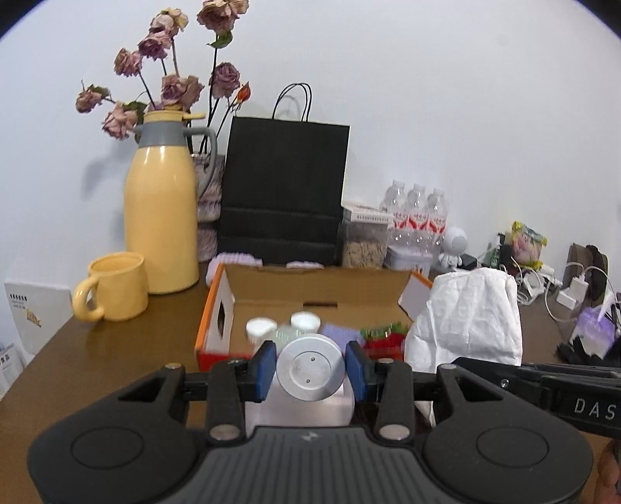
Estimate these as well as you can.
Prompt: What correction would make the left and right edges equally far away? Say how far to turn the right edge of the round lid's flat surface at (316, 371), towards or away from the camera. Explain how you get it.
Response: Normal (right, down, forward): (-0.06, -0.26, -0.96)
Result: Turn it 2 degrees away from the camera

